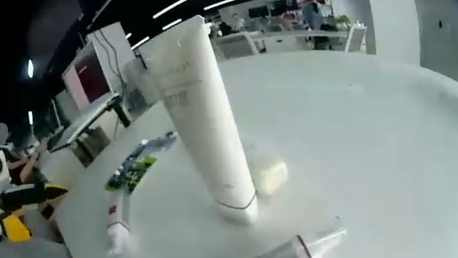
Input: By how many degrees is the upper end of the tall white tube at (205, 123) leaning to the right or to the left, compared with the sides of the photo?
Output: Left by 21 deg
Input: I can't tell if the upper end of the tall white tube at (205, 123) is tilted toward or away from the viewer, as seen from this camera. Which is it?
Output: Toward
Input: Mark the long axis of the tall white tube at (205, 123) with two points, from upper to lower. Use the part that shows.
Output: (167, 25) and (244, 223)
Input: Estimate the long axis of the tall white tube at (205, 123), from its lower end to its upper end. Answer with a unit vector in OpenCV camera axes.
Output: (-0.27, -0.86, -0.43)
